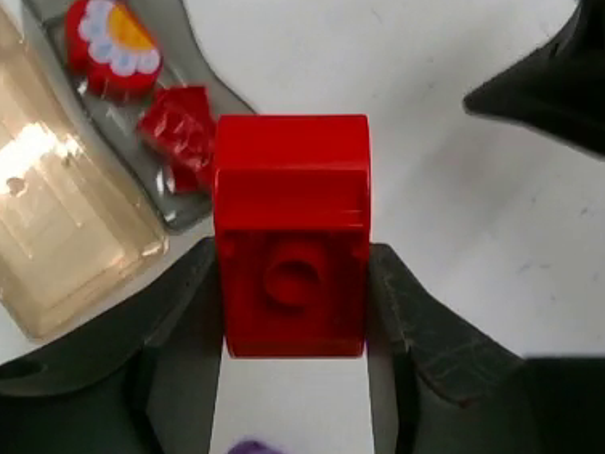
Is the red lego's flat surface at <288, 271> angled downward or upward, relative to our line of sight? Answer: Downward
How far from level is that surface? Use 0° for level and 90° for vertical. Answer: 39°
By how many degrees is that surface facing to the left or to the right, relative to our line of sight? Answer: 2° to the left
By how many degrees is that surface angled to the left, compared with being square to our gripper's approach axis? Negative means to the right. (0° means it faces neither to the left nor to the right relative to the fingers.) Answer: -2
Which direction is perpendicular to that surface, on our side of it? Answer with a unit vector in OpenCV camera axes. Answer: (0.00, 0.43, -0.90)
